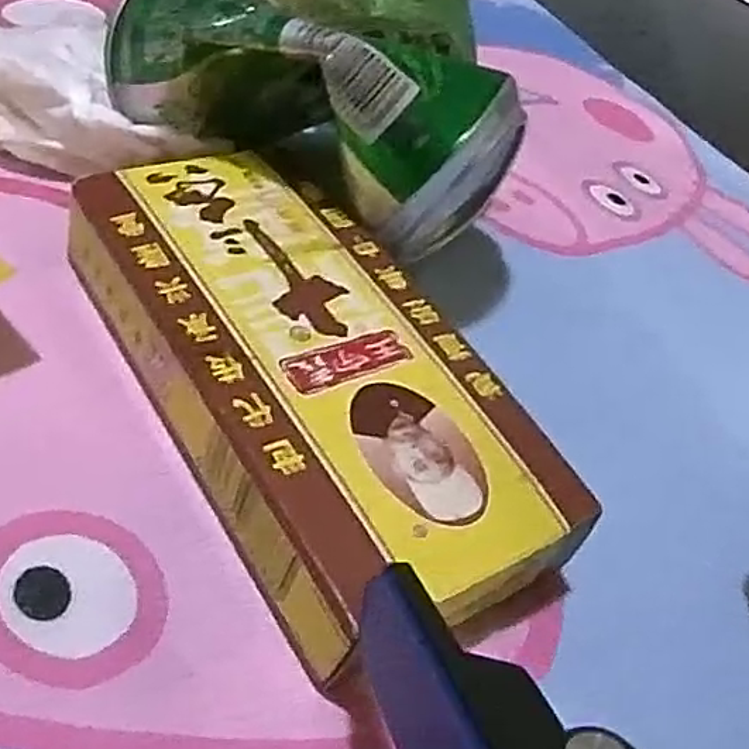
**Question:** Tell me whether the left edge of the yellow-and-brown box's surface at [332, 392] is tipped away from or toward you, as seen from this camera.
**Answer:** toward me

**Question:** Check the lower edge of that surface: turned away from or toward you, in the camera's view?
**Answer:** toward me

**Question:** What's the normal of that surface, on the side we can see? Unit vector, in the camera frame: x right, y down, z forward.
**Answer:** x=0.28, y=-0.67, z=-0.69

